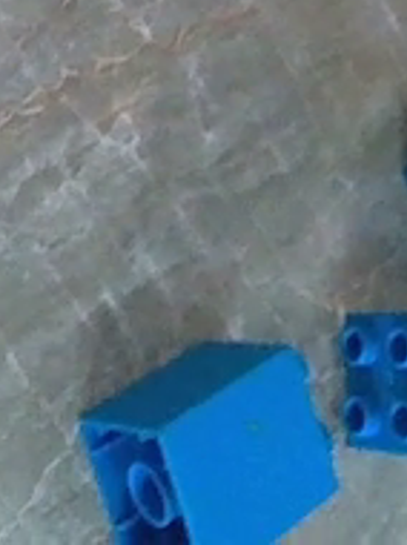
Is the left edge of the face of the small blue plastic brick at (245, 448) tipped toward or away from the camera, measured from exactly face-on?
Toward the camera.

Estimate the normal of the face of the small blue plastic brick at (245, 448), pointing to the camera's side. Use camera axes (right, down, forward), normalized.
[0.58, -0.02, -0.82]

